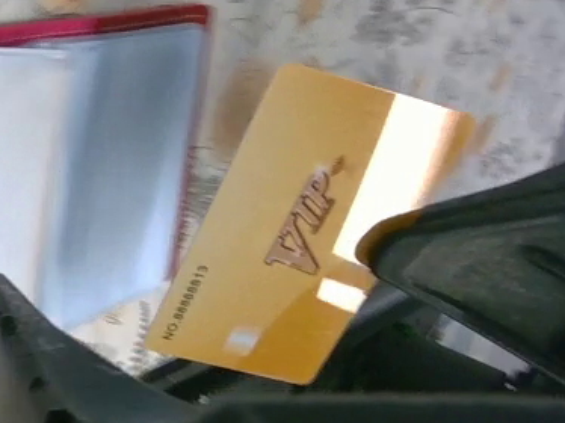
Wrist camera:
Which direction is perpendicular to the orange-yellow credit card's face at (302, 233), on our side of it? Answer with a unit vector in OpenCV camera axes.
x=0.39, y=0.32, z=-0.86

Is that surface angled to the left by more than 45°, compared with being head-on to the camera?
No.

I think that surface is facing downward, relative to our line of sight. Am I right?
Yes.

